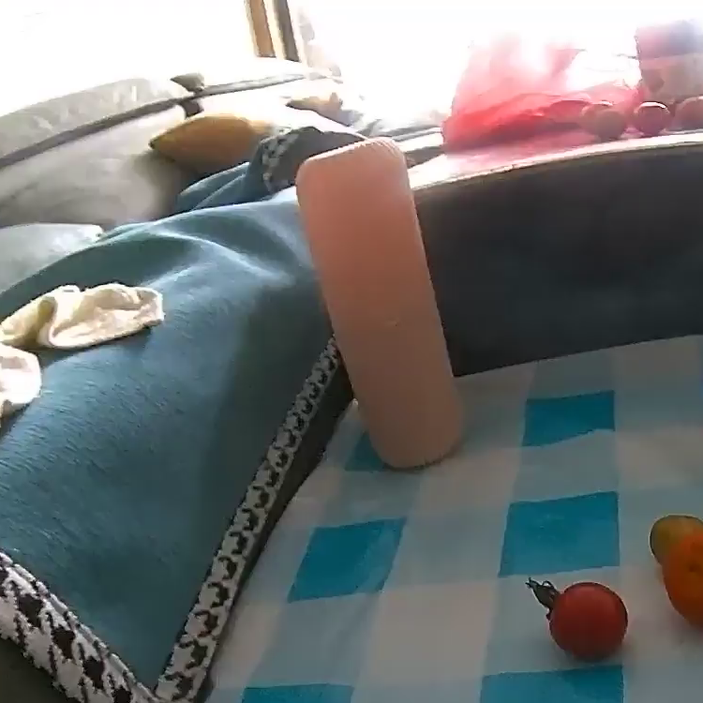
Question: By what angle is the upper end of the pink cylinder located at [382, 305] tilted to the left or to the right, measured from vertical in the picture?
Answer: 13° left.

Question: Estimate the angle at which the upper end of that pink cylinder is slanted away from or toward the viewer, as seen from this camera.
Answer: 16° toward.

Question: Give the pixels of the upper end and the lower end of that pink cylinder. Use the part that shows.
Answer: [350, 144] and [422, 467]

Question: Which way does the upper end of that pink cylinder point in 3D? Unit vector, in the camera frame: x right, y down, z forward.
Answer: x=-0.27, y=-0.91, z=-0.31

